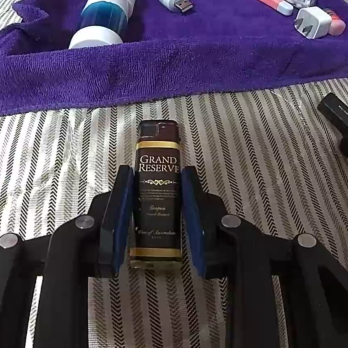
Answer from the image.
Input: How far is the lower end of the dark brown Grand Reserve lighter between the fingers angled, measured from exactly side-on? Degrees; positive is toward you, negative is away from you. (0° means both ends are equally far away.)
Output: 18
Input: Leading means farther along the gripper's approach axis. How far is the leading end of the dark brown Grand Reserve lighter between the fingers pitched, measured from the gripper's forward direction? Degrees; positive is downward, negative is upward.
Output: -39
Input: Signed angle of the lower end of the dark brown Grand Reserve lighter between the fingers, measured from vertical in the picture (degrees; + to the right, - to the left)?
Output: 0
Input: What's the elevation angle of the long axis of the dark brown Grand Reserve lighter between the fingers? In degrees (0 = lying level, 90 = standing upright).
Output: 4°
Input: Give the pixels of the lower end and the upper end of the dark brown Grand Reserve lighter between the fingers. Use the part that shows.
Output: <157, 269> and <158, 120>
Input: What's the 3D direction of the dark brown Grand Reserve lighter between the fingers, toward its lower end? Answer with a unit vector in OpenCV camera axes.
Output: (0.03, 0.93, -0.36)
